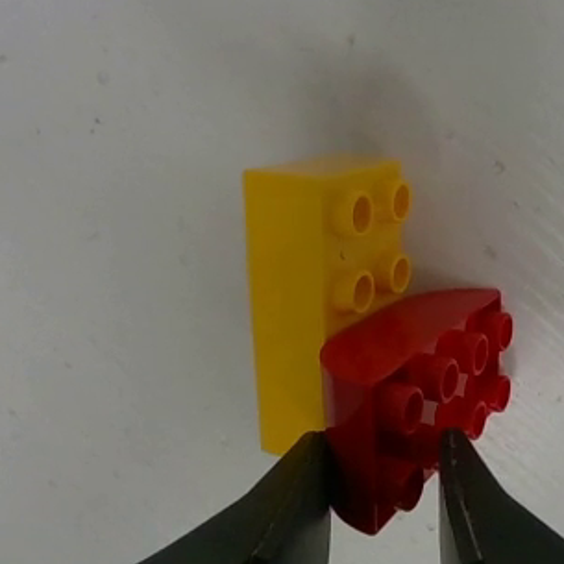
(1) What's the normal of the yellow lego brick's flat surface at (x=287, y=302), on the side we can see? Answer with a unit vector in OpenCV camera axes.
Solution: (-0.53, 0.27, -0.80)
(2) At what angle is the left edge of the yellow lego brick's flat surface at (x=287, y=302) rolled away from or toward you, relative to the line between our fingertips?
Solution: 22° away
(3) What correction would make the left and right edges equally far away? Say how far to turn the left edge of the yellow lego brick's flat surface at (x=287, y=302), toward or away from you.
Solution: Turn it 33° toward me
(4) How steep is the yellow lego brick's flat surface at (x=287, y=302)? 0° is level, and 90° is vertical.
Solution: 11°
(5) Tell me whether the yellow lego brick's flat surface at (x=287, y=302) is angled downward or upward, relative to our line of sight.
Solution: Down
